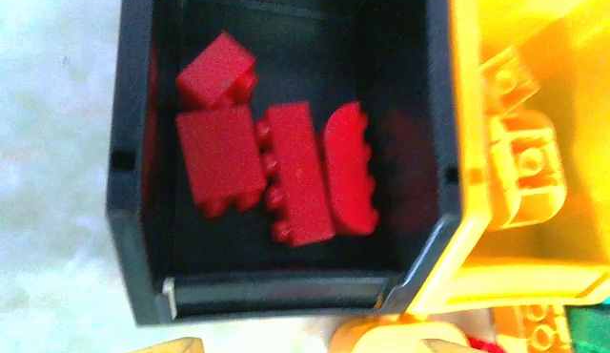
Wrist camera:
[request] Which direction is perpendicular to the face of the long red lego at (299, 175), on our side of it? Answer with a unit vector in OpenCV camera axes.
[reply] x=0.23, y=-0.19, z=-0.95
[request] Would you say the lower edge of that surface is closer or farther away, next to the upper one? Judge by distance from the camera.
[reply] Closer
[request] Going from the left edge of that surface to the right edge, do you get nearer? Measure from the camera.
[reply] No
